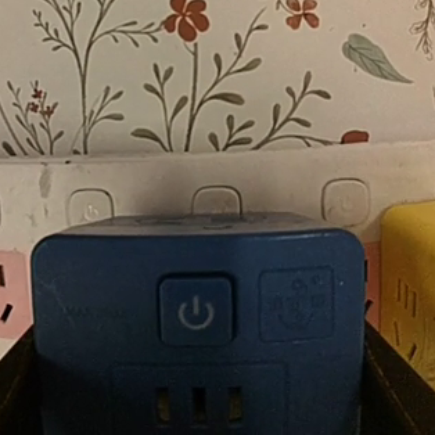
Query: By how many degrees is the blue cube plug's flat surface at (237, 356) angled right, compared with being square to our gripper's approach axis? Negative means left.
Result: -2
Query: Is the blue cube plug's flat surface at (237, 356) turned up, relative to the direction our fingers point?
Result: Yes.
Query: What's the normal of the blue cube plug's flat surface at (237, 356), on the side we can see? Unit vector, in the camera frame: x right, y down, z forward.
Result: x=0.01, y=0.04, z=-1.00
